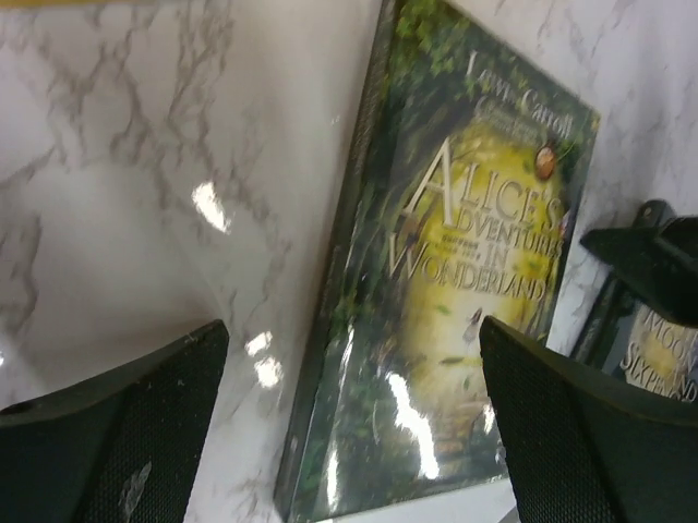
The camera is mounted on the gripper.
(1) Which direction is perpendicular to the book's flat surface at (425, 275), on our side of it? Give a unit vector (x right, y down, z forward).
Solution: (0.54, 0.16, -0.83)
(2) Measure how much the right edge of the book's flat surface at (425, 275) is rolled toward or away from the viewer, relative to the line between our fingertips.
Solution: away by 33°
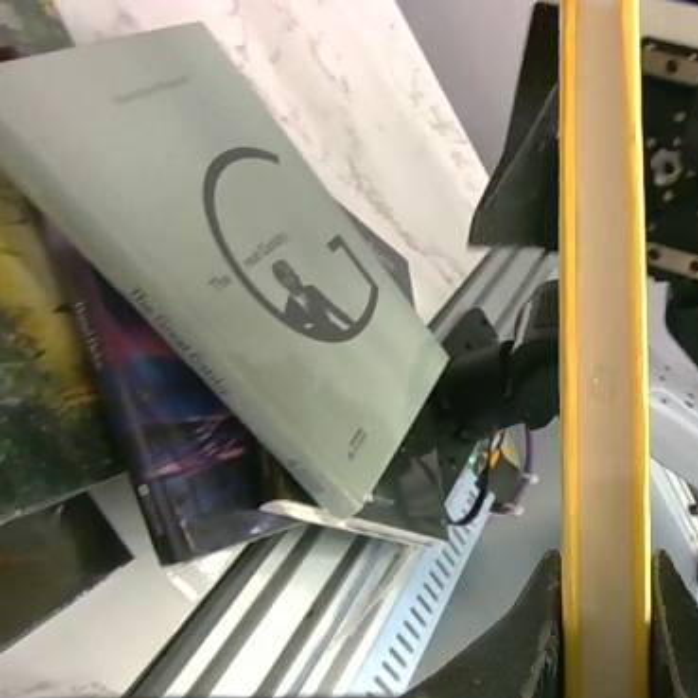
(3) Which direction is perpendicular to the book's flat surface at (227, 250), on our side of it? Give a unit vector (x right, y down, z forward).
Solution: (0.70, -0.39, -0.60)
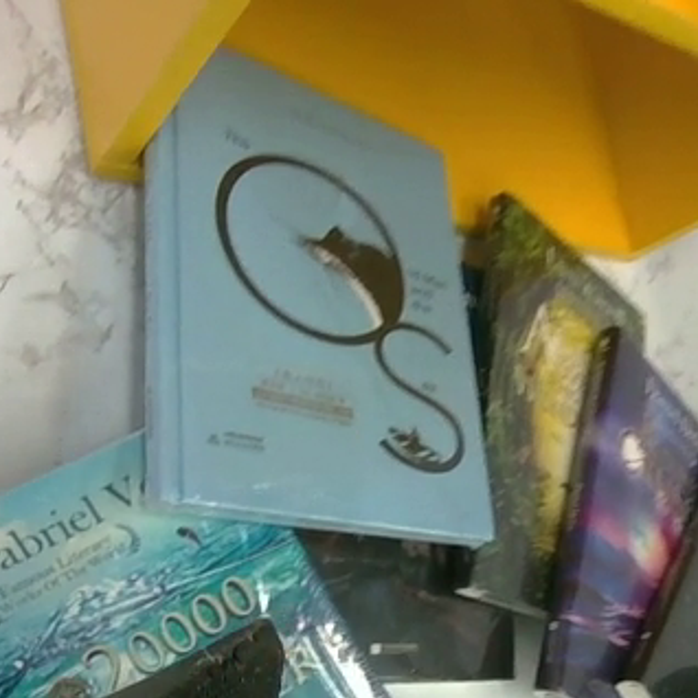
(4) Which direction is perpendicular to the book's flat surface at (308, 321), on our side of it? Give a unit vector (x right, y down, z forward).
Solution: (0.52, -0.45, -0.73)
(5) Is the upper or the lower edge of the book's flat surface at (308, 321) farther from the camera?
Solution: upper
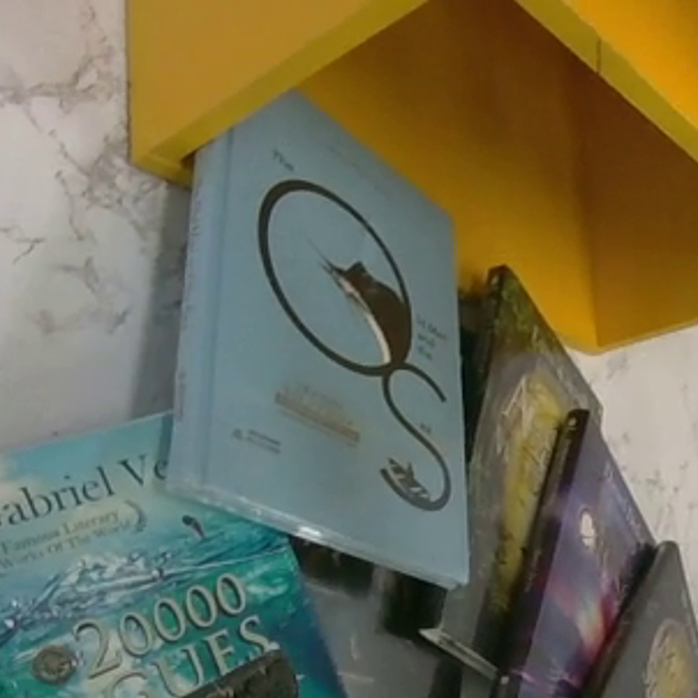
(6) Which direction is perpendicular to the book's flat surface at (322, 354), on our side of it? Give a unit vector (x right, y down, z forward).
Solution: (0.69, -0.40, -0.61)
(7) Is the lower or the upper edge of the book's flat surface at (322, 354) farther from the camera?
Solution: upper
